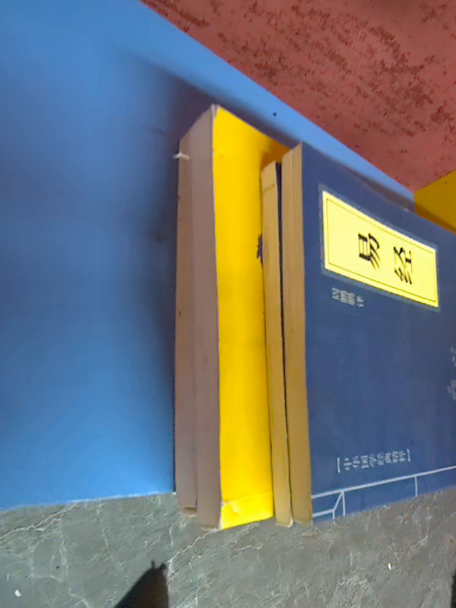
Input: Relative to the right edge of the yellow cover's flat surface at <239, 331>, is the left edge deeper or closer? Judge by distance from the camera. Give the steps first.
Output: Normal (right, down, forward): [0.66, -0.22, -0.71]
Result: closer
